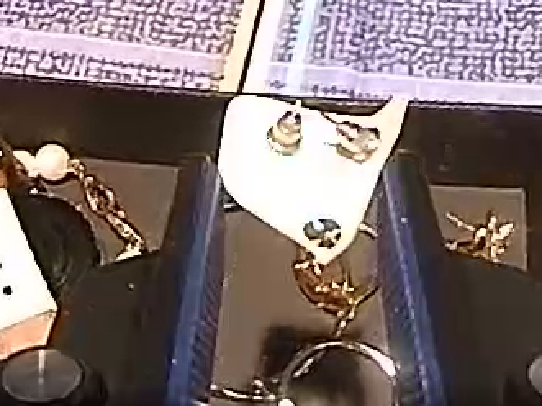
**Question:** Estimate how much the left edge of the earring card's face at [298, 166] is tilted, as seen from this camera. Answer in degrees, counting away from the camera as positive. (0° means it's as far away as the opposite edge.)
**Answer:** -1

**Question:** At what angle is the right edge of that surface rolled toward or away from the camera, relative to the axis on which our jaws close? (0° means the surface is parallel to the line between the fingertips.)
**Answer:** 0°

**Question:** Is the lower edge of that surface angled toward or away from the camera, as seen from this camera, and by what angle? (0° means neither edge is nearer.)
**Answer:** toward by 20°

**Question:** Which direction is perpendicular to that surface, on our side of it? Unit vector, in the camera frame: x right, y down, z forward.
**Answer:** [-0.01, -0.30, -0.95]

